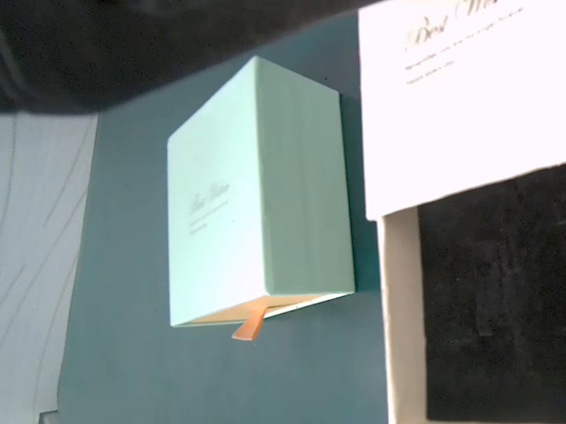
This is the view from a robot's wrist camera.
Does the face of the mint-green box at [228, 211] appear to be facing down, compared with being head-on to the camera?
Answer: No.
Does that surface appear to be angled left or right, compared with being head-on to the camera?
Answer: Left.
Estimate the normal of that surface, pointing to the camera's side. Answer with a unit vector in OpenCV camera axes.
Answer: [-0.88, -0.14, -0.45]
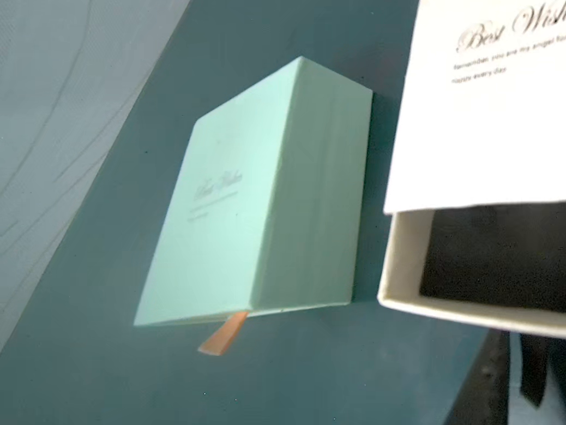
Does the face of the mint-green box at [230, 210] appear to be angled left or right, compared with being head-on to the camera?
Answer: Left.
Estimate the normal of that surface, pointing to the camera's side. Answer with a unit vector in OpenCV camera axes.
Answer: [-0.86, -0.22, -0.46]
